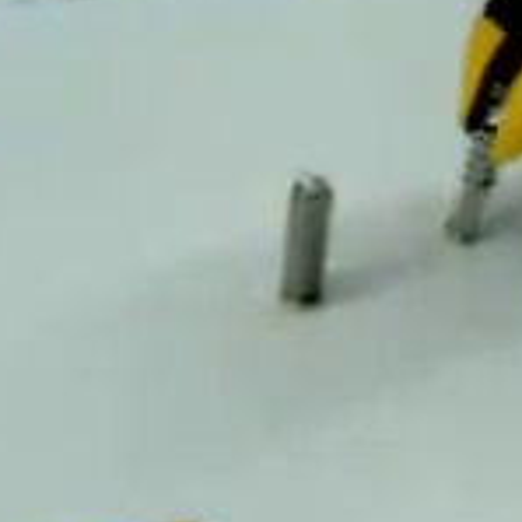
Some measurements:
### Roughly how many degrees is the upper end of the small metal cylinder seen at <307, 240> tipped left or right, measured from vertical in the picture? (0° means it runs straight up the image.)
5° right

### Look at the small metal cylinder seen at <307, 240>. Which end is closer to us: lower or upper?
Upper

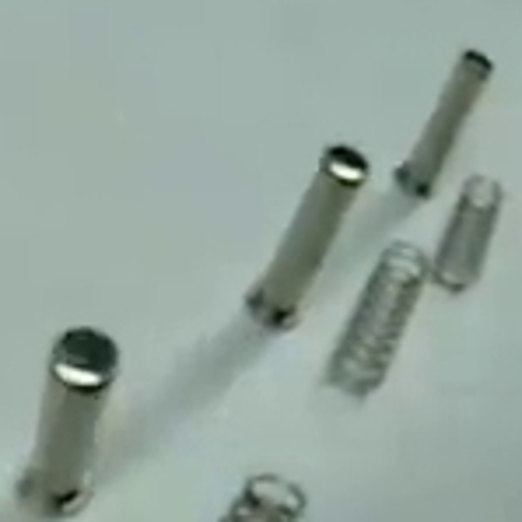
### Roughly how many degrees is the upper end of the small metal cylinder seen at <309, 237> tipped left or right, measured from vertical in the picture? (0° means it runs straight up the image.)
27° right

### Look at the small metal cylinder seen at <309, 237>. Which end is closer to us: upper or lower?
Upper

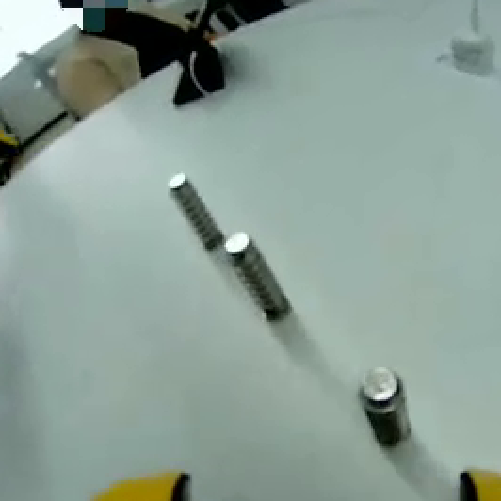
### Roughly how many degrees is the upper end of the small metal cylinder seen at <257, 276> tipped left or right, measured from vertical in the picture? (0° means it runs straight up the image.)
31° left

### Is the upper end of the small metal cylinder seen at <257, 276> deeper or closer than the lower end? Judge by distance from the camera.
Closer

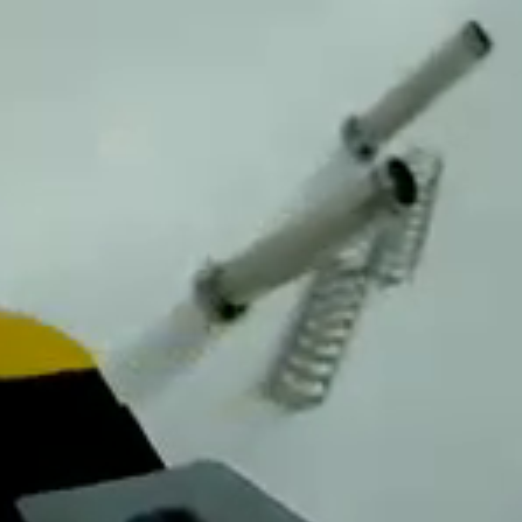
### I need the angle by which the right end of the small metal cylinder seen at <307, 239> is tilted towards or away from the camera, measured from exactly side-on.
38° towards

